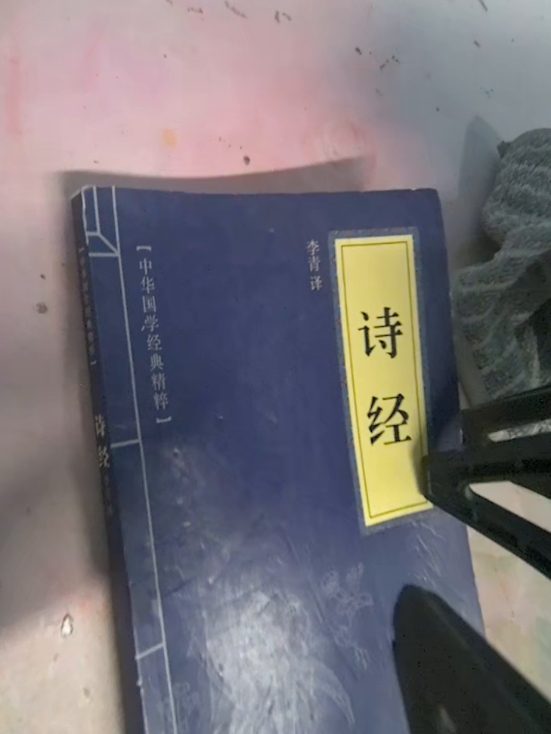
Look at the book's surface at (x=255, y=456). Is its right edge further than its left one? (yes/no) yes
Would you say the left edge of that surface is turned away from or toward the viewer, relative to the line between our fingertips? toward the viewer
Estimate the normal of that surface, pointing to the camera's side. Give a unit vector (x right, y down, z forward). (0.57, -0.04, -0.82)
